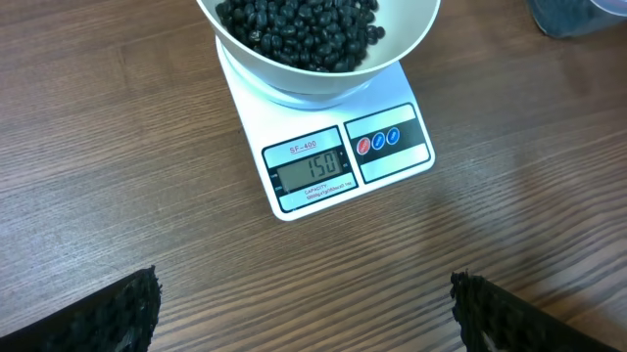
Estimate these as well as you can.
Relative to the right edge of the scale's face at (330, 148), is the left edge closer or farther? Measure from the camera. Closer.
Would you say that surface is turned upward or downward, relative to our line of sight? Up.
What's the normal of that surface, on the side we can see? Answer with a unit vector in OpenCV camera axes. [0.18, -0.09, -0.98]
